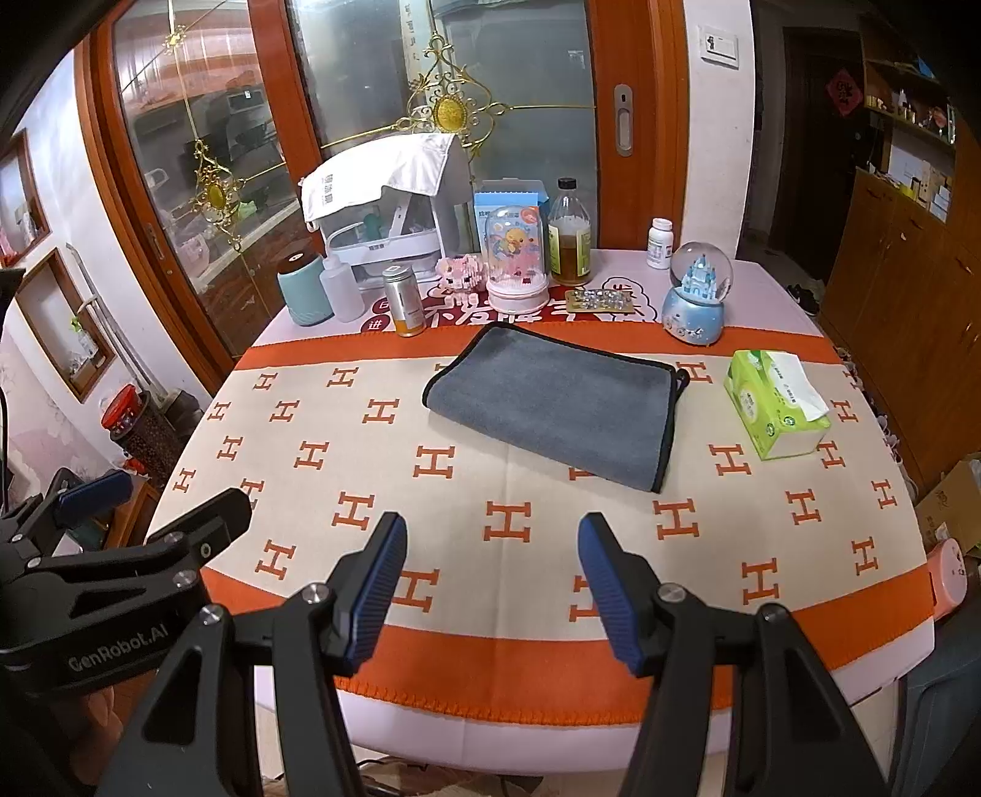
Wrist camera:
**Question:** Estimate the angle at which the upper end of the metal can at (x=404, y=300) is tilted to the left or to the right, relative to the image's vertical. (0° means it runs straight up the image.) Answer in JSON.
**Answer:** {"direction": "left", "degrees": 15}

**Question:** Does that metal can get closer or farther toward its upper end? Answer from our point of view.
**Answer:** closer

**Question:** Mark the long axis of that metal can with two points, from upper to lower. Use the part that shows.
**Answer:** (x=395, y=264) and (x=414, y=335)

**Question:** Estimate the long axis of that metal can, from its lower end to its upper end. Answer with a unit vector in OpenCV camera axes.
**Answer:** x=-0.14, y=-0.77, z=-0.62

